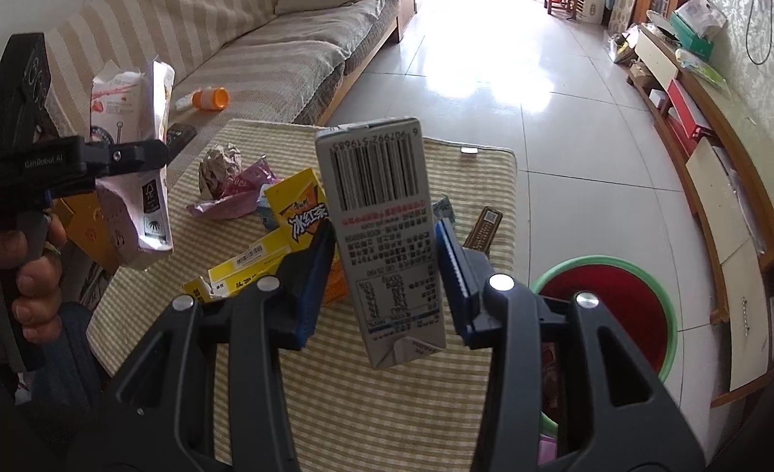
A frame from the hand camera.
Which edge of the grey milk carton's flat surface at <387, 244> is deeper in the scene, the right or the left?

the right edge

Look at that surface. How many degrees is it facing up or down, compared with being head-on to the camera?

down by 22°

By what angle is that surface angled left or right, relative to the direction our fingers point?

right by 15°

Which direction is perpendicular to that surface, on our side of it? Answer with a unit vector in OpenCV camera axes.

(0.26, 0.34, -0.90)

